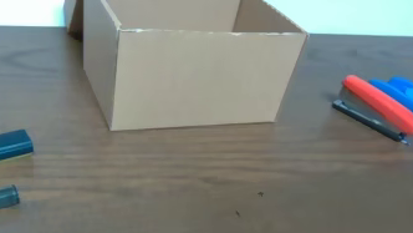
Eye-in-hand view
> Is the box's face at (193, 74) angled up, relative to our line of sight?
no
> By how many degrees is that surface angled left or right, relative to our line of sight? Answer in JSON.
{"direction": "right", "degrees": 25}
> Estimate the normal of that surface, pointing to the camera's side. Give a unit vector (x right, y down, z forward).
[0.38, 0.58, -0.72]
